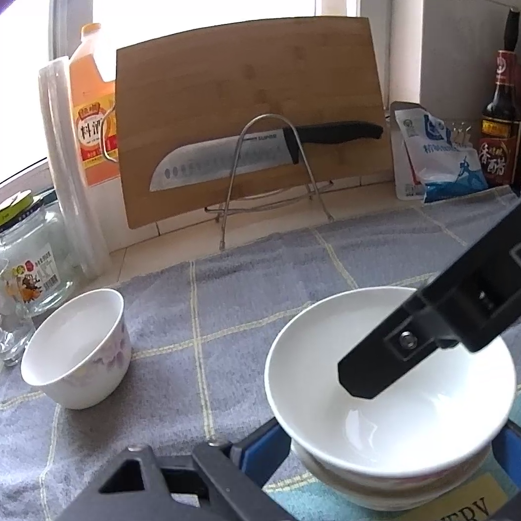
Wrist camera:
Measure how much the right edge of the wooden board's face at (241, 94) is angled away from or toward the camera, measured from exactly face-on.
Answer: Away by 4 degrees
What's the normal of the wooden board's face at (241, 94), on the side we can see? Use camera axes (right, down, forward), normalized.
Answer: x=0.11, y=0.06, z=-0.99
